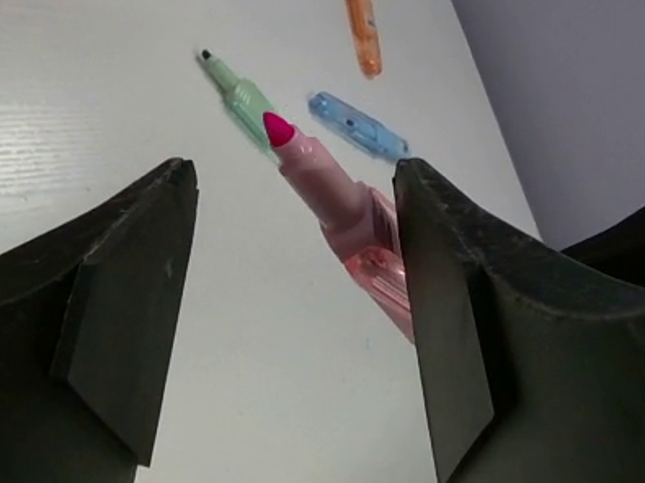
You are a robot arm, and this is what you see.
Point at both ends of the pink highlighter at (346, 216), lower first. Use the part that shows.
(426, 329) and (271, 109)
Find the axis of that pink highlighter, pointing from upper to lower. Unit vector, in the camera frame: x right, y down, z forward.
x=0.49, y=0.65, z=0.58
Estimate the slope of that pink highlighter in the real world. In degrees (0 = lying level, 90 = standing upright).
9 degrees
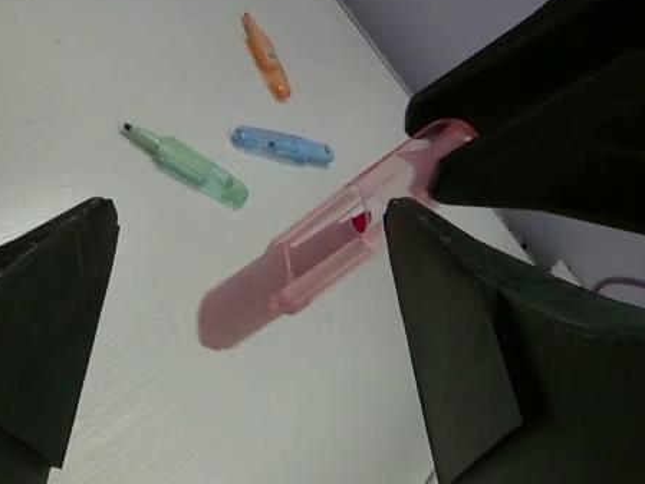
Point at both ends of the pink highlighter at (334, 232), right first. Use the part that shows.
(462, 118) and (204, 347)
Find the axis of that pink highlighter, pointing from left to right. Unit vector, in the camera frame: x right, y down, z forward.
x=0.62, y=-0.55, z=-0.56
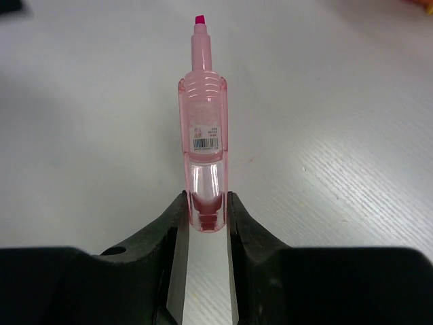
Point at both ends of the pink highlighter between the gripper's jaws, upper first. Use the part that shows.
(200, 15) and (207, 232)
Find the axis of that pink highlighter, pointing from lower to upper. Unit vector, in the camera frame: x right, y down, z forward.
x=-0.04, y=-1.00, z=0.08
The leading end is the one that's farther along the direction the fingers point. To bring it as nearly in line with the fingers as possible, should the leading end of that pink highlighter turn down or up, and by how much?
Turn it 36 degrees down
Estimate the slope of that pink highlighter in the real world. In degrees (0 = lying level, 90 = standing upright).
3 degrees
